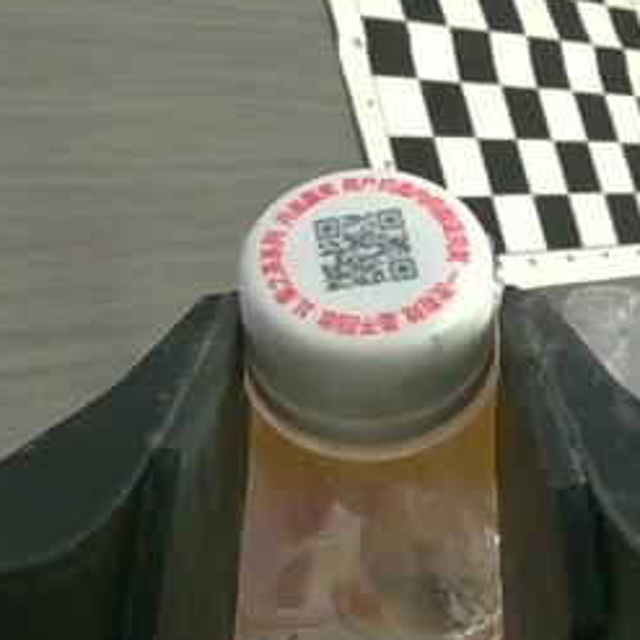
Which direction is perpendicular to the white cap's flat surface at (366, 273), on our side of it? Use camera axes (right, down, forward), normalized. [-0.04, -0.49, -0.87]
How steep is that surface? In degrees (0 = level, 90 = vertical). 40 degrees
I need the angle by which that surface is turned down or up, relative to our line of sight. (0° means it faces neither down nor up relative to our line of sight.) 32 degrees up
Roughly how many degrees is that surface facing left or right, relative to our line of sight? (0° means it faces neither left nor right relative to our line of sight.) 0 degrees
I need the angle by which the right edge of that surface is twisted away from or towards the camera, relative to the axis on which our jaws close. 0 degrees
